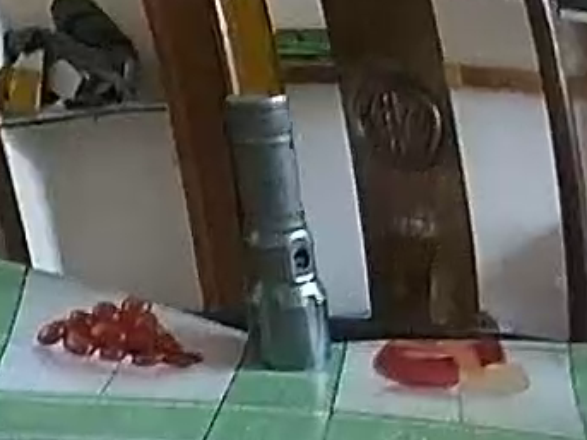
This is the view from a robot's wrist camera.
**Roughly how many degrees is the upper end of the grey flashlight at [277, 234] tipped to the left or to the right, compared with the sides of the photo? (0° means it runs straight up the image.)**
8° left

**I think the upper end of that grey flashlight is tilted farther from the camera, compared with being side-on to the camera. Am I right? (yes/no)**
No

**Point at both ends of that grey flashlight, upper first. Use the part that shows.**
[253, 95] and [294, 374]

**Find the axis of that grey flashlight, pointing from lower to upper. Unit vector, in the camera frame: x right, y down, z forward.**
[-0.08, -0.98, -0.17]

